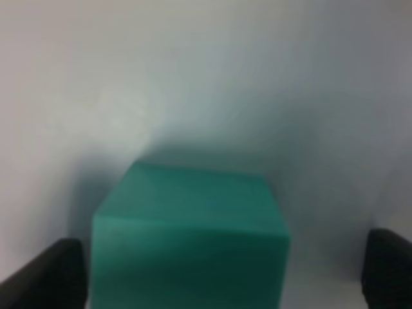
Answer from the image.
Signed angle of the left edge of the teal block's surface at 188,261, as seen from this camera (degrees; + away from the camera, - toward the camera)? 2
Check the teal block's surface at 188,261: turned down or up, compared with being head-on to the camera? Down
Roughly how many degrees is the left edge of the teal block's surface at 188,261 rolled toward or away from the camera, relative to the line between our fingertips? 0°
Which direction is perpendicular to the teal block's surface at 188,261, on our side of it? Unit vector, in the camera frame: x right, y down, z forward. x=0.01, y=0.19, z=-0.98
